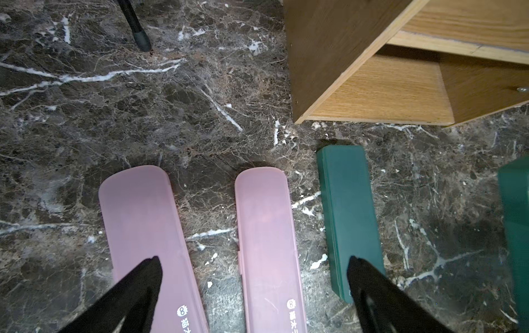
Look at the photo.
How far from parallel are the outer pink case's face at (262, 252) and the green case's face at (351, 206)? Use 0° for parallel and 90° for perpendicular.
2 degrees
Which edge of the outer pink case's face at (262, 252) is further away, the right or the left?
right
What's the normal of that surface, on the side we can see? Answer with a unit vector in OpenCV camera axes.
[0.21, -0.19, -0.96]
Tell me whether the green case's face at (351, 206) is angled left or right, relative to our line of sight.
right
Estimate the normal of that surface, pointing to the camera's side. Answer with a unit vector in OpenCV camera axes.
[0.17, -0.20, -0.96]
